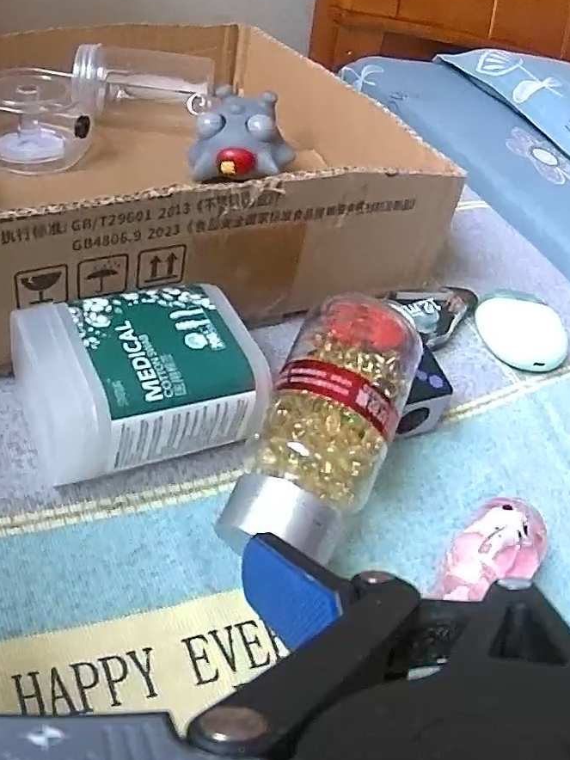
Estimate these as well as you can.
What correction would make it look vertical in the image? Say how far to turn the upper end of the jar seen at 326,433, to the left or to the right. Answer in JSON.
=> {"turn": "left", "degrees": 22}
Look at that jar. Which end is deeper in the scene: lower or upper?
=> upper
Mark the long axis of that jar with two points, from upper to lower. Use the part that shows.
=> 376,298 and 266,566
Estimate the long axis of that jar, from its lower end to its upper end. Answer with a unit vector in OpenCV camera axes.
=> (0.37, -0.83, 0.42)
